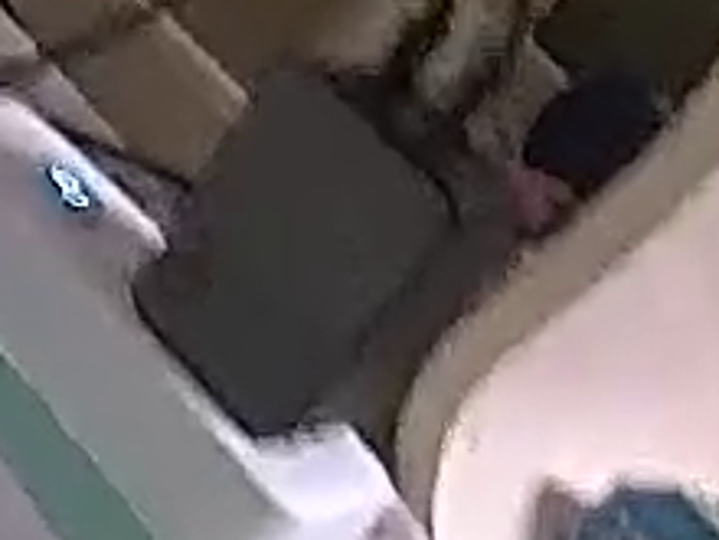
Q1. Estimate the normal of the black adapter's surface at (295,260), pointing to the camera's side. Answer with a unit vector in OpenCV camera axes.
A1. [-0.42, 0.08, -0.90]

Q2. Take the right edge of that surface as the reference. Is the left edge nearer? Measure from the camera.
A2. no

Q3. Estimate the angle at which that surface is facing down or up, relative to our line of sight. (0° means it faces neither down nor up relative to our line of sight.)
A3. 6° down

